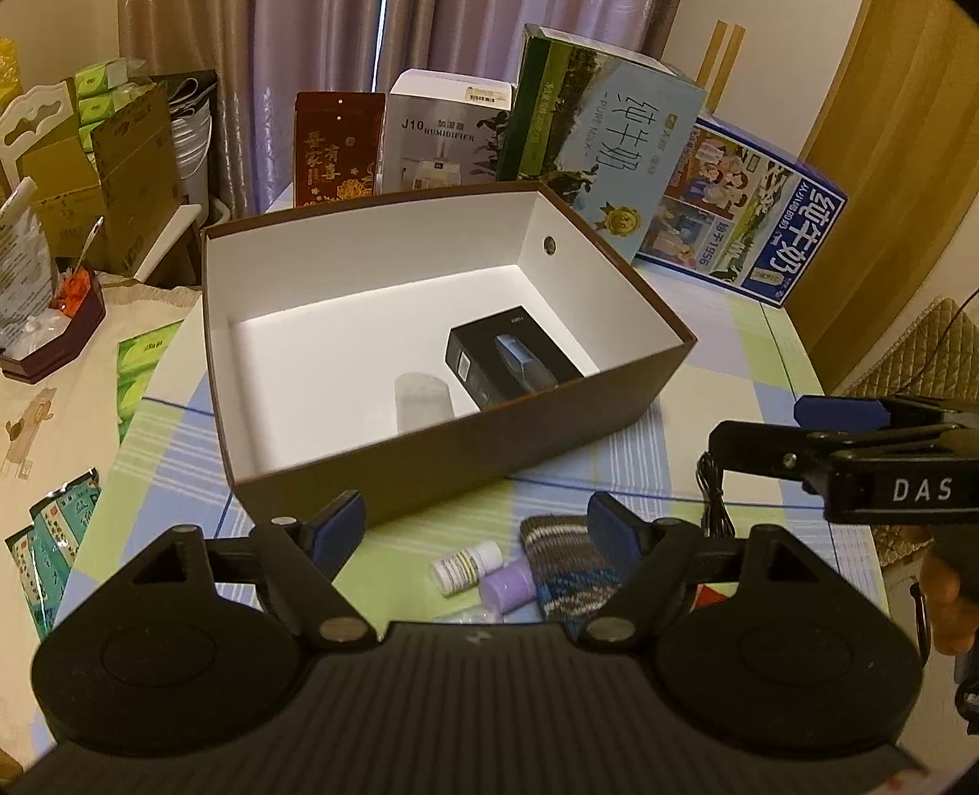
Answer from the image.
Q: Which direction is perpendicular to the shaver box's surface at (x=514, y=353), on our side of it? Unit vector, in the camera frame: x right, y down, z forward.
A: x=0.17, y=-0.58, z=-0.80
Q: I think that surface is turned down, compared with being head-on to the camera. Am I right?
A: No.
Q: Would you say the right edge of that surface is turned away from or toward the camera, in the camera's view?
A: Away.
